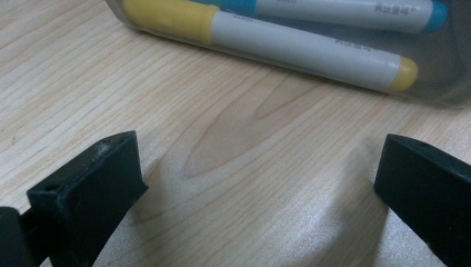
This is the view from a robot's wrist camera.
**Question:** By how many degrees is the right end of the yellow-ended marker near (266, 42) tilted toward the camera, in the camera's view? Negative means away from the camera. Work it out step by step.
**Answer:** Ends: right (416, 77); left (122, 10)
Axis, left to right (right, down, forward): [0.96, 0.26, -0.10]
Result: 6

